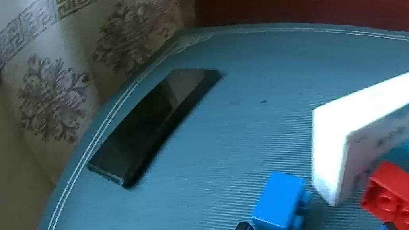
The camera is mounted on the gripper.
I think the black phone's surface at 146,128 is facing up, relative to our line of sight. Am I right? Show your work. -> Normal (right, down, forward): (-0.26, -0.77, -0.58)
Result: yep
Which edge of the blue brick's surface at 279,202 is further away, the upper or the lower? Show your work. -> Normal (right, down, forward): (-0.23, -0.76, -0.60)
Result: upper
